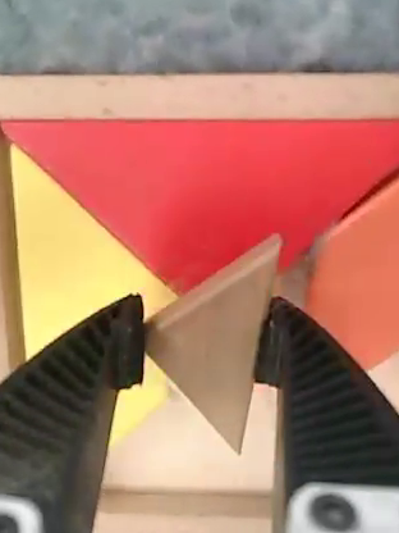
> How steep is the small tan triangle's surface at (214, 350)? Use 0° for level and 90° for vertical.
9 deg
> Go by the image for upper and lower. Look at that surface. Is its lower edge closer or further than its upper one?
Further
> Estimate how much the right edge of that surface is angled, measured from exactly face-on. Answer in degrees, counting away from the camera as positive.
7
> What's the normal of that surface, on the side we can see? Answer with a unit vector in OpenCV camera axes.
x=0.08, y=0.41, z=-0.91
